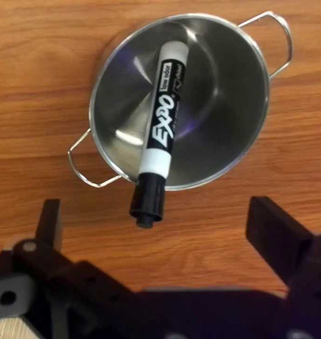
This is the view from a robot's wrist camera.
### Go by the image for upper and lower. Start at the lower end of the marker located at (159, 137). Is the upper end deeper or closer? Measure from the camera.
deeper

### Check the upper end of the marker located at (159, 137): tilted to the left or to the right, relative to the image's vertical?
right

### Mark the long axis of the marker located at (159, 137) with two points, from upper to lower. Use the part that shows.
(177, 41) and (143, 227)

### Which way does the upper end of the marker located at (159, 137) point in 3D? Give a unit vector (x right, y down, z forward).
x=0.16, y=-0.93, z=0.34

